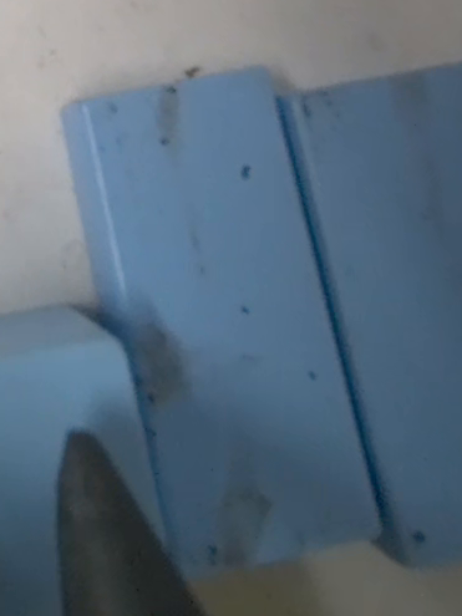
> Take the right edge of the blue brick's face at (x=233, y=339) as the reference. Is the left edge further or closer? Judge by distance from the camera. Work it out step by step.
Normal (right, down, forward): (0.37, 0.11, -0.92)
Result: Closer
